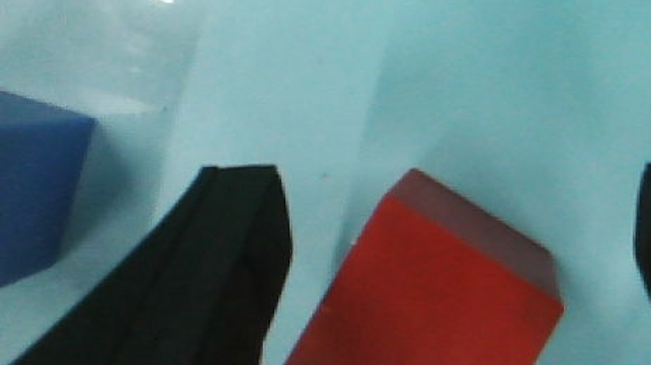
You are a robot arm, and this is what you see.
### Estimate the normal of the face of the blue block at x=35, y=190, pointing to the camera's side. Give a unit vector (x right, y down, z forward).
[0.93, 0.28, -0.23]

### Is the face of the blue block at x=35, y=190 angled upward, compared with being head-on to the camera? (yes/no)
no

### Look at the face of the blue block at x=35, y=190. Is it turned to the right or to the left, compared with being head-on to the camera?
right

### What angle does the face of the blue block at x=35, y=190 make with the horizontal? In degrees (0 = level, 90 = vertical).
88 degrees

